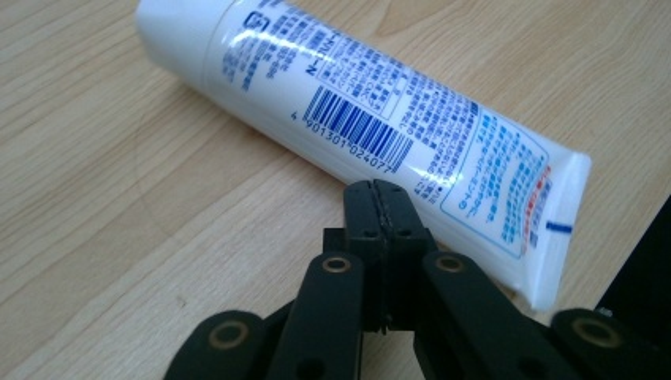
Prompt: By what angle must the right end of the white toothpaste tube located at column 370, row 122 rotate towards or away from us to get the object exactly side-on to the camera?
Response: turn it 3 deg towards us

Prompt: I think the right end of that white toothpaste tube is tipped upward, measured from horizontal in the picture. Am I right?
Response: no

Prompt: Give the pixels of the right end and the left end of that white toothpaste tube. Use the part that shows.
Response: column 600, row 241 and column 139, row 4

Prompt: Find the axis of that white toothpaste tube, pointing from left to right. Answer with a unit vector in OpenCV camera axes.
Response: (0.89, 0.45, 0.04)

